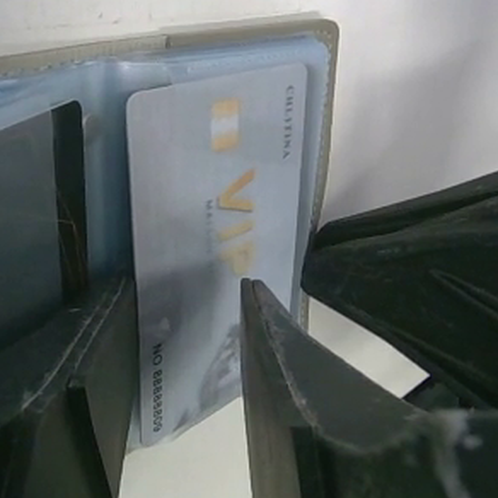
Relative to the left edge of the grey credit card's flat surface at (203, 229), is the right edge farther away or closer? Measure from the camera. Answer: farther away
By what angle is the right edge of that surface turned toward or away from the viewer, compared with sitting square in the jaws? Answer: 45 degrees away from the viewer
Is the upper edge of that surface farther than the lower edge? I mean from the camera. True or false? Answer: false
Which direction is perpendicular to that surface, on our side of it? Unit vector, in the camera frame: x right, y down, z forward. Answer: [0.73, 0.32, -0.60]
